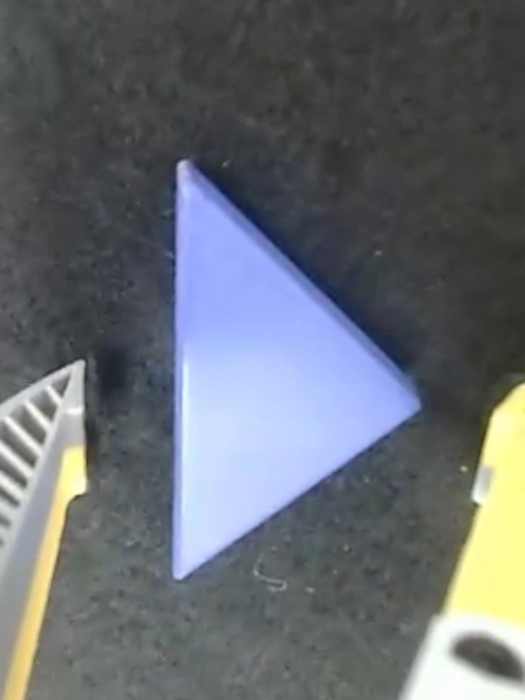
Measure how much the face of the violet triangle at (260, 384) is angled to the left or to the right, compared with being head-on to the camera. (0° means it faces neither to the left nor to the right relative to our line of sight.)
6 deg right

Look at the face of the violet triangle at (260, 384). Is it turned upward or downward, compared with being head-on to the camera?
down

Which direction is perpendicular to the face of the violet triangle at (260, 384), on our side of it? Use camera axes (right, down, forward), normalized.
(0.09, 0.46, -0.88)

